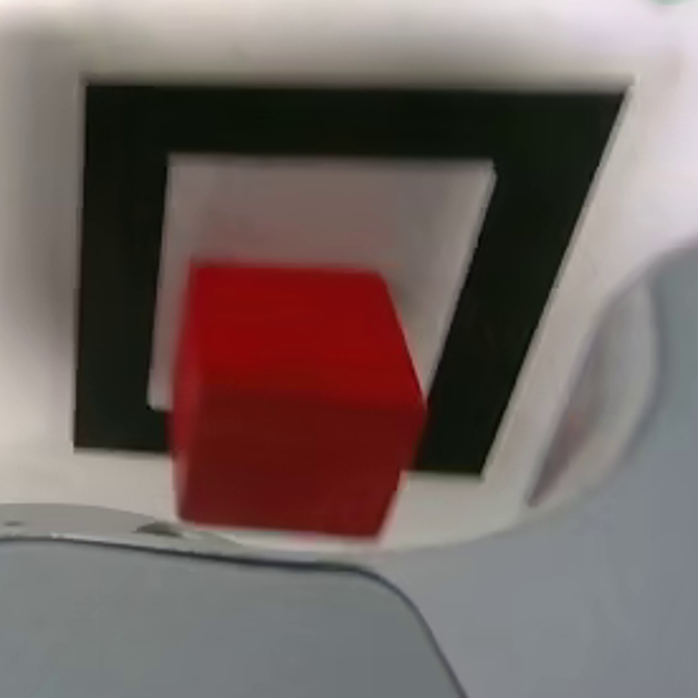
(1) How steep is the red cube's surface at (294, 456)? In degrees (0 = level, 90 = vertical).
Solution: 1 deg
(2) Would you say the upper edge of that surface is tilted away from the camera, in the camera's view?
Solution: no
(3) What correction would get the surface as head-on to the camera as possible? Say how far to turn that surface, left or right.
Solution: turn it left by 9 deg
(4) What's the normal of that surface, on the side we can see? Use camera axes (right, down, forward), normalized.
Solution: x=0.16, y=0.66, z=-0.74
